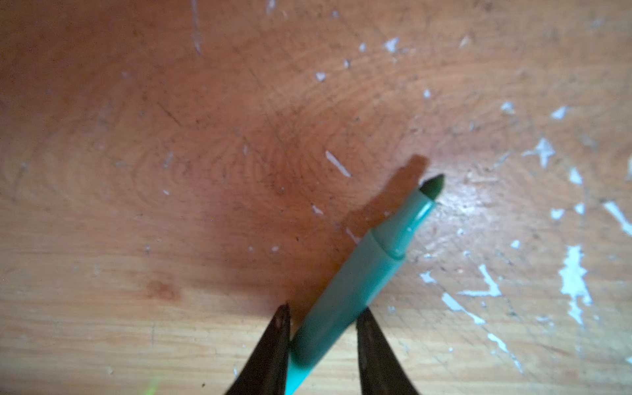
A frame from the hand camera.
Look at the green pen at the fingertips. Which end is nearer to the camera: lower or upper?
Upper

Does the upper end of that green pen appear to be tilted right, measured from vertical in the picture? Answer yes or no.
Yes

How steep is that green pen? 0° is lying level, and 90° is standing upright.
7°

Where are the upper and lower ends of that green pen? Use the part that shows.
(443, 175) and (278, 383)

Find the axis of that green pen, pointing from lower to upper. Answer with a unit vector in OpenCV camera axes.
x=0.55, y=-0.79, z=-0.28

